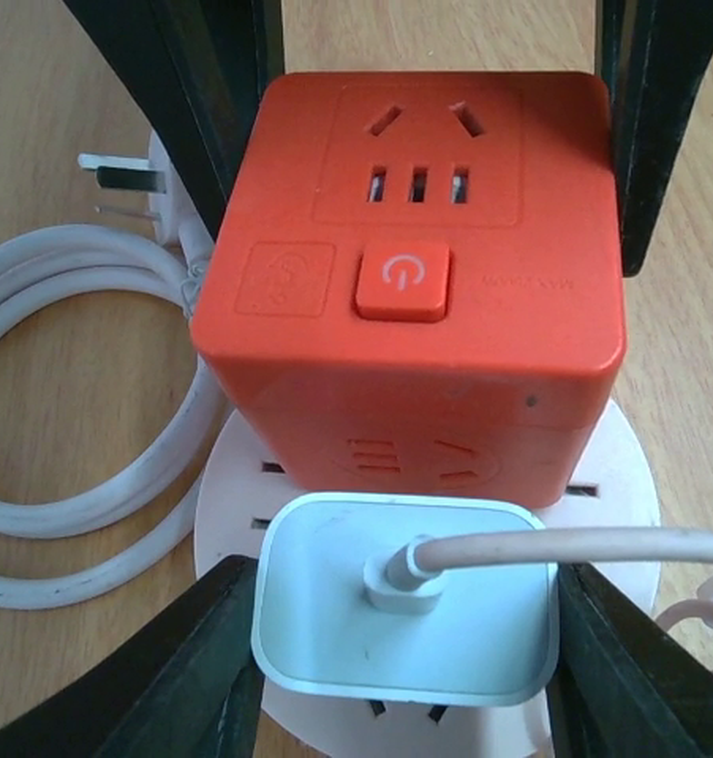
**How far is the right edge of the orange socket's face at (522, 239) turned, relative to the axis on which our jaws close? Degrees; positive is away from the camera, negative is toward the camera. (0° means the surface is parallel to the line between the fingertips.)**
-4

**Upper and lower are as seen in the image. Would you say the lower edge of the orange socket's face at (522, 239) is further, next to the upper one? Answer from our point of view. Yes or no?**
No.

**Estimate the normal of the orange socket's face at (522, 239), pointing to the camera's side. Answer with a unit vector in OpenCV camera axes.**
[-0.15, -0.45, -0.88]

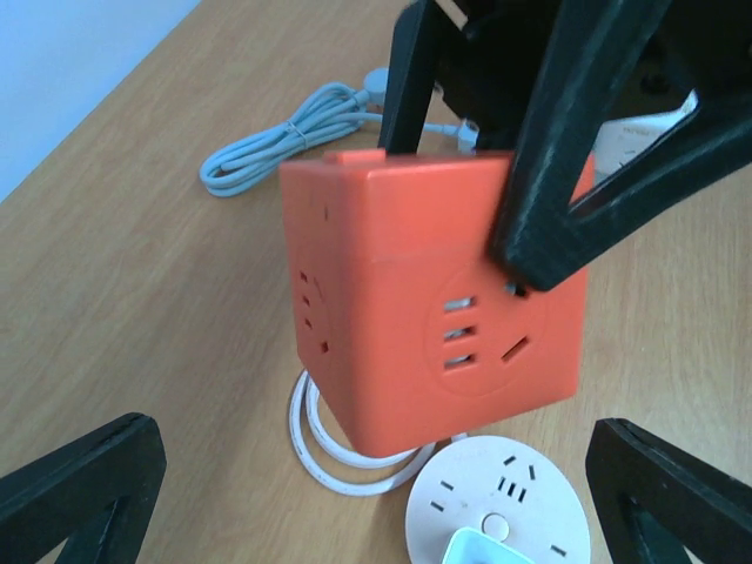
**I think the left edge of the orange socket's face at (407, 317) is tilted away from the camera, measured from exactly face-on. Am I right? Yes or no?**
No.

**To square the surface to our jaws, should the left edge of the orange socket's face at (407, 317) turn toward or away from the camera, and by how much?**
Turn it away from the camera by 22 deg.

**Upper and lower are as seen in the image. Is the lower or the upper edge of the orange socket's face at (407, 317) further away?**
Lower.

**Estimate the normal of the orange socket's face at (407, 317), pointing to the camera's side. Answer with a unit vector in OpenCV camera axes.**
[0.36, 0.27, -0.89]

